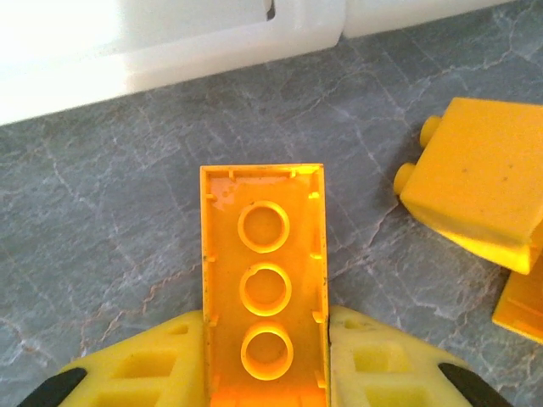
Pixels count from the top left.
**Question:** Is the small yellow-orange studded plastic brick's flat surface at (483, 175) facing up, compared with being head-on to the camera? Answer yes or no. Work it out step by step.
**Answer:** Normal (right, down, forward): (-0.57, -0.39, -0.73)
Result: yes

